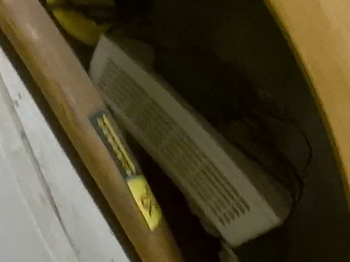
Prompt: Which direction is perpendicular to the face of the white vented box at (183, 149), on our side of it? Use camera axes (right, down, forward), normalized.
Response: (-0.47, 0.10, -0.88)

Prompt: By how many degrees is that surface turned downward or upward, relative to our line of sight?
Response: downward by 9°

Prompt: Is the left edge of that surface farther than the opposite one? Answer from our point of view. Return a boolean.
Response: true

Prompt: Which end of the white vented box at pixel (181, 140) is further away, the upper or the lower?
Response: the upper end

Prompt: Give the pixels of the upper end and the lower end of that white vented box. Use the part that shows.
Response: (87, 53) and (265, 237)

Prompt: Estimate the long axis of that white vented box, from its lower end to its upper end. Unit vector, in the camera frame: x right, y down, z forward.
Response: (-0.67, -0.69, 0.26)

